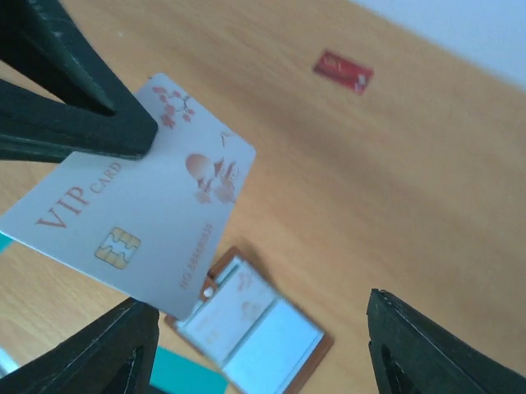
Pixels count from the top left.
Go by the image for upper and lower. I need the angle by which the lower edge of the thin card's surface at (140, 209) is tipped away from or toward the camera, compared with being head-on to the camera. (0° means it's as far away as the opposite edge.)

Toward the camera by 22°.

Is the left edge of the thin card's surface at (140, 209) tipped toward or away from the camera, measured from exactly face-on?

Toward the camera.

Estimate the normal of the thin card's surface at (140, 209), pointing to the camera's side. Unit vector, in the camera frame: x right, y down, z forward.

(0.59, -0.39, -0.71)

